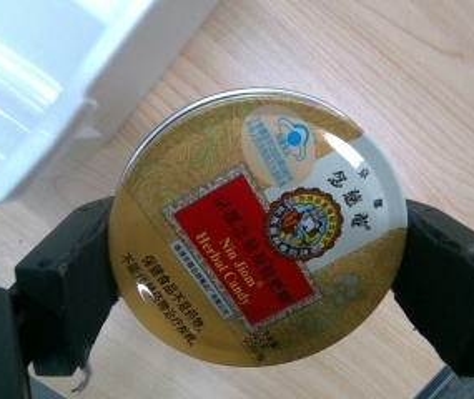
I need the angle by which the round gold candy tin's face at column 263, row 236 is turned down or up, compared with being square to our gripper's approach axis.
up by 1°
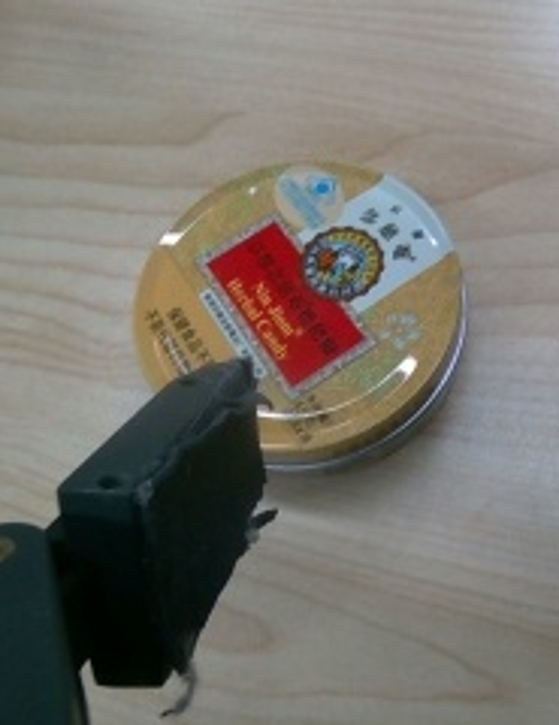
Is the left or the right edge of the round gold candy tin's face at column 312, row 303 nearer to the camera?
right
